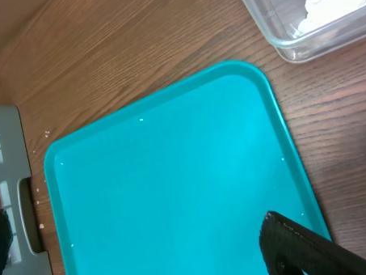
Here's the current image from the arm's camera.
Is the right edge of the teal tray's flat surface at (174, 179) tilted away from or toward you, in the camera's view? Toward me.
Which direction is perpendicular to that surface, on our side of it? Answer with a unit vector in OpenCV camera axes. (-0.40, 0.01, -0.92)
